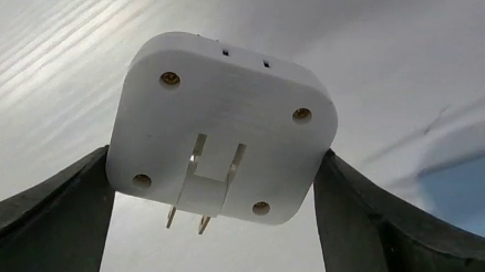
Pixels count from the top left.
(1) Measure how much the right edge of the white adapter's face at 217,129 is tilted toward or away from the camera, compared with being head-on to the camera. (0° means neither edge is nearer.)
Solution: away by 1 degree
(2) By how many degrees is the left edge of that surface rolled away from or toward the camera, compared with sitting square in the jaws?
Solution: toward by 3 degrees
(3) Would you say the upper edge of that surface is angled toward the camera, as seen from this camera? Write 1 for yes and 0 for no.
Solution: 1
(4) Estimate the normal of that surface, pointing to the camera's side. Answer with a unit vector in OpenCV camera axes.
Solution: x=0.06, y=0.54, z=-0.84
